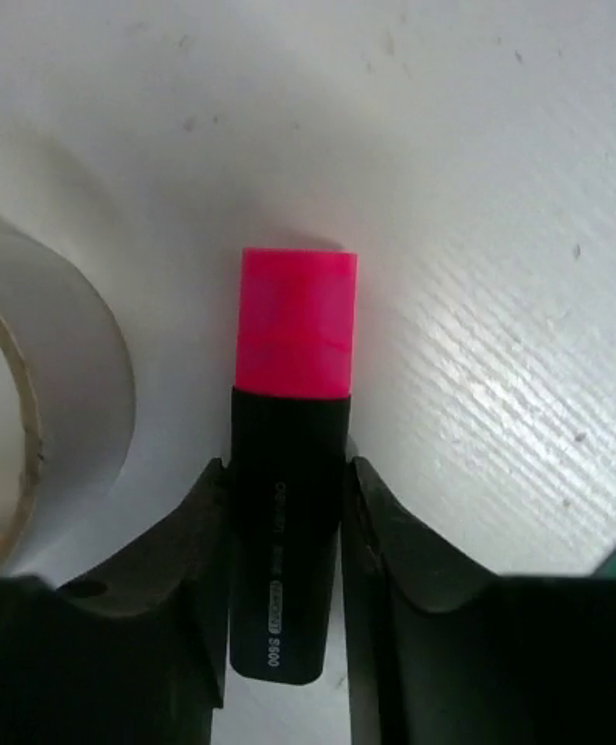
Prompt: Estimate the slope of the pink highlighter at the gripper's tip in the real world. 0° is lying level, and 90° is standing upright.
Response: 1°

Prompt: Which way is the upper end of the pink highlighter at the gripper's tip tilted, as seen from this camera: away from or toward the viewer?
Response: toward the viewer

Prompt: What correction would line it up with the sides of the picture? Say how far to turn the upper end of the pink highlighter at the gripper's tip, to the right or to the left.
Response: turn it 3° to the left

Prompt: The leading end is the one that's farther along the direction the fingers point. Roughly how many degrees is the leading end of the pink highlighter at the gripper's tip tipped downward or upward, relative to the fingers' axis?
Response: 51° upward

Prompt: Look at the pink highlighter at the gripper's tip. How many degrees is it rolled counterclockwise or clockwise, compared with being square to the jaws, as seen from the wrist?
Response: 5° clockwise

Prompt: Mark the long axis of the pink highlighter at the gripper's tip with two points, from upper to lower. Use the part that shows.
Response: (301,250) and (275,682)

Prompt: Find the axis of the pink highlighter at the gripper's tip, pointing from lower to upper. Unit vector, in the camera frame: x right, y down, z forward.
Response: x=0.06, y=-0.99, z=-0.15

